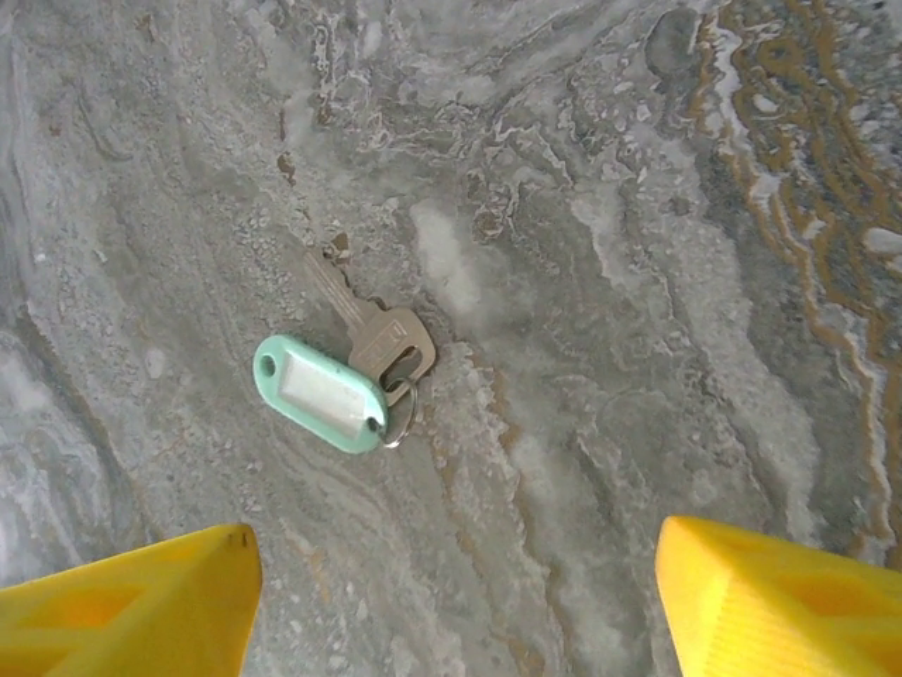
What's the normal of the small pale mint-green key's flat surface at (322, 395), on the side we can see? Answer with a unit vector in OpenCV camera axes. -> [-0.46, 0.08, -0.88]
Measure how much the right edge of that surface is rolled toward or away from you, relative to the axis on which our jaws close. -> 27° toward
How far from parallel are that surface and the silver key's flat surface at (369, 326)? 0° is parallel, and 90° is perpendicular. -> 11°
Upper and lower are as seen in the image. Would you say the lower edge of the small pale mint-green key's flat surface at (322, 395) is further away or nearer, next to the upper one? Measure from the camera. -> Further away
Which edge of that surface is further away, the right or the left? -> Left
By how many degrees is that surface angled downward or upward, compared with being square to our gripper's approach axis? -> 20° up
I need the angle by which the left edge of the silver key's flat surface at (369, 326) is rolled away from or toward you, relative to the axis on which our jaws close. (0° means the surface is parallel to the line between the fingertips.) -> 25° away
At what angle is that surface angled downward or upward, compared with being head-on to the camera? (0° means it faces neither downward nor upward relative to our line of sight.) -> 9° up
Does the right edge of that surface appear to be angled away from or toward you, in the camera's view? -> Toward
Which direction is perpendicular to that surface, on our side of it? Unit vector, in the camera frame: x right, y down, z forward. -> [-0.43, -0.11, -0.90]
